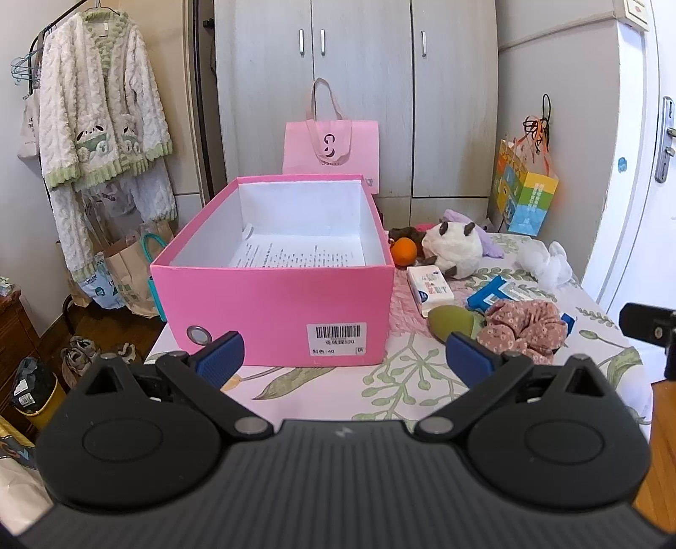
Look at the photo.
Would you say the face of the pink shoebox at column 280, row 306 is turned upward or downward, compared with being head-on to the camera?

Down

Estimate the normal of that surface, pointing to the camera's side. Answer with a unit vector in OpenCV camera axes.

[0.00, 0.54, -0.84]

